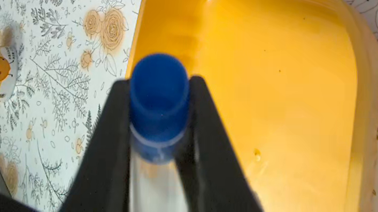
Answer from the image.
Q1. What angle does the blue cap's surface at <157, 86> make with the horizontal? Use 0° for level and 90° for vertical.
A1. 43 degrees

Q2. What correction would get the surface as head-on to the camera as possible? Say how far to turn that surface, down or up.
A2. Turn it 6 degrees up

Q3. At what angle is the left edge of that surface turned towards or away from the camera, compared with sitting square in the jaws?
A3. 3 degrees away from the camera

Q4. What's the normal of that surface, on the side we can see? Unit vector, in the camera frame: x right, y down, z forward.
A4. [0.04, 0.14, -0.99]

